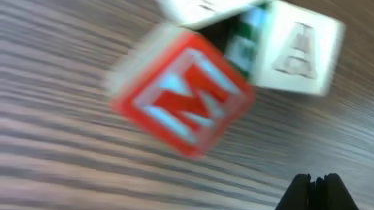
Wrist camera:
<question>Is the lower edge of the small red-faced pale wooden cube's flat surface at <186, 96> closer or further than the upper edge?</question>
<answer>Further</answer>
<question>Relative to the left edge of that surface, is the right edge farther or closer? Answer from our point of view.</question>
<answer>Farther</answer>
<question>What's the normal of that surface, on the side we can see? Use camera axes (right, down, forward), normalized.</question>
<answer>[0.20, 0.31, -0.93]</answer>
